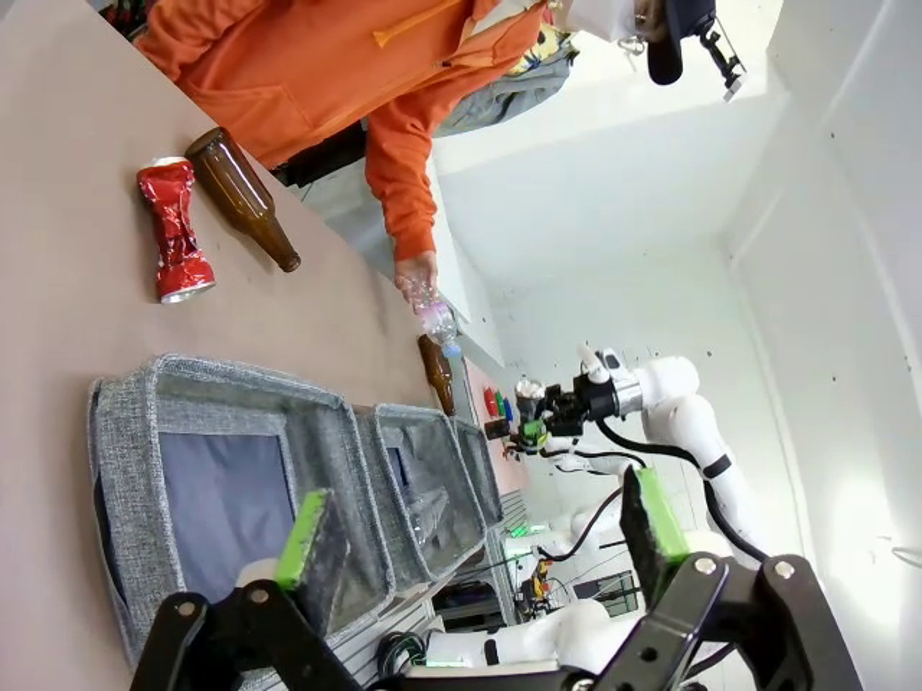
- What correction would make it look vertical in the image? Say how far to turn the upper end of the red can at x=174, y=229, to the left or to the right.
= Turn it 10° right.
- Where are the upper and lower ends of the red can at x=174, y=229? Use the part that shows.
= x=163, y=158 and x=188, y=299
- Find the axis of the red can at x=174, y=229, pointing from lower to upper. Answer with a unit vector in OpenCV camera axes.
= x=-0.29, y=-0.96, z=0.02
